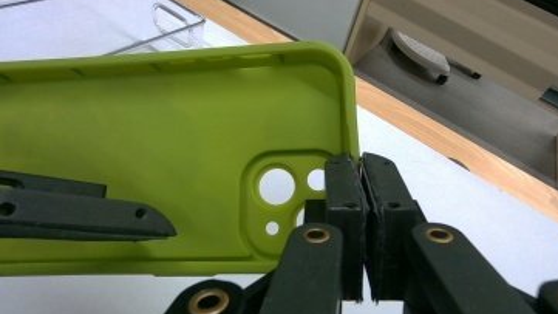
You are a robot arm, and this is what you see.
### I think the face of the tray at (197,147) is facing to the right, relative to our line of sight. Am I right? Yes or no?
No.

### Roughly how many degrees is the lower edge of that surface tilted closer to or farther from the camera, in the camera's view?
Closer by 13°.

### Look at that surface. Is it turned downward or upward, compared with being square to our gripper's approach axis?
Up.

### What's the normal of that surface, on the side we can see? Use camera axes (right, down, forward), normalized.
[-0.23, -0.18, -0.96]

